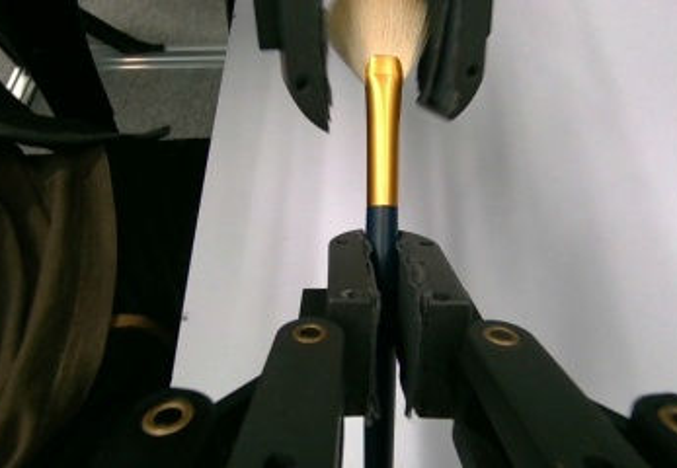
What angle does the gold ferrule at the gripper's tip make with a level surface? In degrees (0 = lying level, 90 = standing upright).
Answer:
41°
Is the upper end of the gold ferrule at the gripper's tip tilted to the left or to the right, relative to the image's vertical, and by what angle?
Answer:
0°
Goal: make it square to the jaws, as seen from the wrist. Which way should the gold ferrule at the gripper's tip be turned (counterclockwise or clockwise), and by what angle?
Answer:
turn it CW by 2°
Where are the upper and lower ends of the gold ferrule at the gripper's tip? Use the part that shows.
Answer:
column 383, row 57 and column 383, row 205
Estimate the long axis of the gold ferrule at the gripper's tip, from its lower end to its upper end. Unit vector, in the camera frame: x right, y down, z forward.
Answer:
x=-0.02, y=-0.97, z=-0.24
